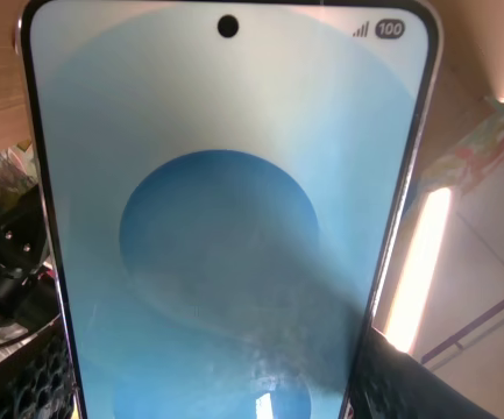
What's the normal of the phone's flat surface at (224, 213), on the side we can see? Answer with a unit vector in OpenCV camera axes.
[0.06, 0.36, -0.93]
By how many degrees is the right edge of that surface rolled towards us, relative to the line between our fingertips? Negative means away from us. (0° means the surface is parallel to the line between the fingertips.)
2
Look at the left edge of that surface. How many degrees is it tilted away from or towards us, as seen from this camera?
0°
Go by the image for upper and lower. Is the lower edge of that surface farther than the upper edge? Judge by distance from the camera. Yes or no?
yes
